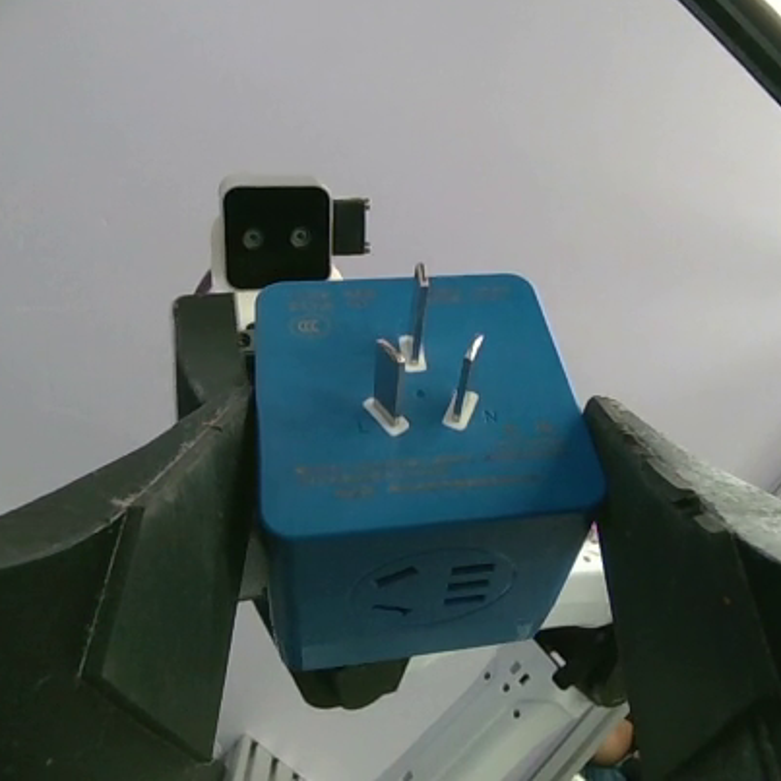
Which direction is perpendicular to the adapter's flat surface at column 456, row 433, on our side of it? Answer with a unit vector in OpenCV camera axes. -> (0.07, -0.58, -0.81)
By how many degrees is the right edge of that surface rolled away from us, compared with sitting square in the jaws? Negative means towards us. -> 6
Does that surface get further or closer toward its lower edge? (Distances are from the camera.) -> Closer.
